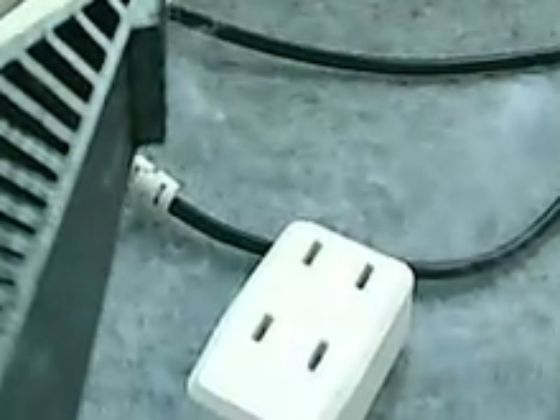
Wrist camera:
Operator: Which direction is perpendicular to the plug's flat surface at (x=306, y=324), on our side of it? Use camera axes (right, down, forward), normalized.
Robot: [0.07, -0.68, -0.73]
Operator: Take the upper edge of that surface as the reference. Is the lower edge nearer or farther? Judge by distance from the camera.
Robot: Nearer
